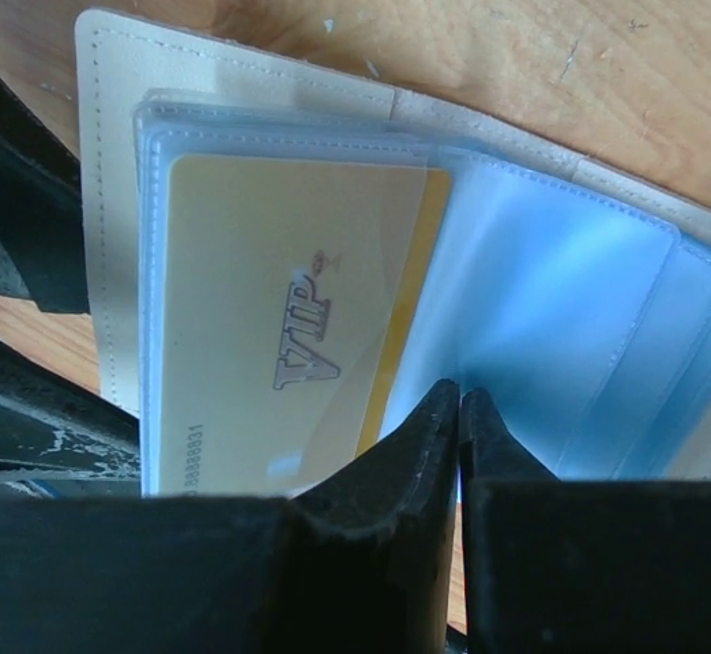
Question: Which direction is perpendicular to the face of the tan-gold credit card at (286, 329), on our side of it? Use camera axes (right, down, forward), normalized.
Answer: [0.47, 0.51, -0.72]

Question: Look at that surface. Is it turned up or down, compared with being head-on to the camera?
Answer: Down

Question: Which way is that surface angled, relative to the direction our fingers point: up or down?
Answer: Up

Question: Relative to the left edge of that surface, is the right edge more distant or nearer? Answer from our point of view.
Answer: More distant

